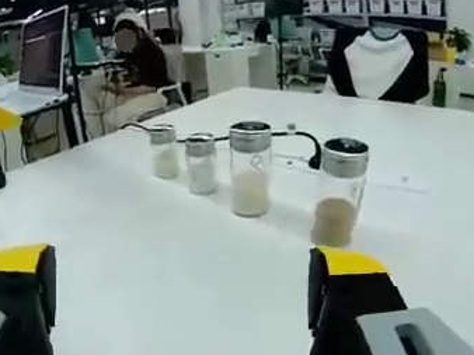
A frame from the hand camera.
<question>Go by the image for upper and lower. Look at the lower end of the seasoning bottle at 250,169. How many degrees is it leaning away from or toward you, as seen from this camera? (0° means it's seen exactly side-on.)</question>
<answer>Away by 25°.</answer>
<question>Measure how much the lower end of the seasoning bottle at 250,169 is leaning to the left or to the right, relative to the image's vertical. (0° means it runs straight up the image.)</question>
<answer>Right by 1°.</answer>
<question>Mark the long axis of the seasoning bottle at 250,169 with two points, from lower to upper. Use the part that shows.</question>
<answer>250,216 and 249,121</answer>
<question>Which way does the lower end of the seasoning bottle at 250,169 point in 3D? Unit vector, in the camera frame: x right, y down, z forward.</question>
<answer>[0.04, 0.90, 0.44]</answer>
